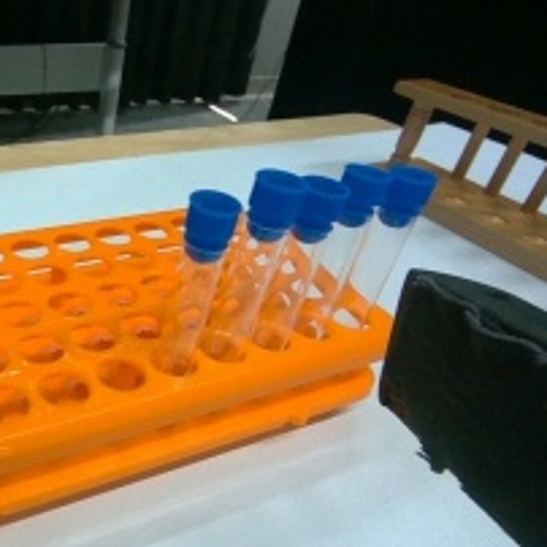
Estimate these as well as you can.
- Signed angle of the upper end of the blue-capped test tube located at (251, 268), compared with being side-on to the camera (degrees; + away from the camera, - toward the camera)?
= -39
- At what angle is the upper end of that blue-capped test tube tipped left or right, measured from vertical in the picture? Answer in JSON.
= {"direction": "right", "degrees": 20}
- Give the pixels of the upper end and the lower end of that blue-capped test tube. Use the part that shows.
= (285, 172) and (217, 360)
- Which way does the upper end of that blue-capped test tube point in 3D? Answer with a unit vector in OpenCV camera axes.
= (0.28, -0.74, -0.61)
